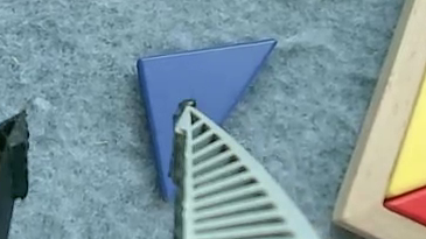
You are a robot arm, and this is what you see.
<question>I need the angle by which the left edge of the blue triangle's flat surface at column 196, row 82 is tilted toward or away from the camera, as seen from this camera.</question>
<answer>13° toward</answer>
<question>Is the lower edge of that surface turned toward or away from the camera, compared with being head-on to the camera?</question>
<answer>Toward</answer>
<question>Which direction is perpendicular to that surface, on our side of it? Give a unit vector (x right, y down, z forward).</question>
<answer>[0.25, -0.19, -0.95]</answer>
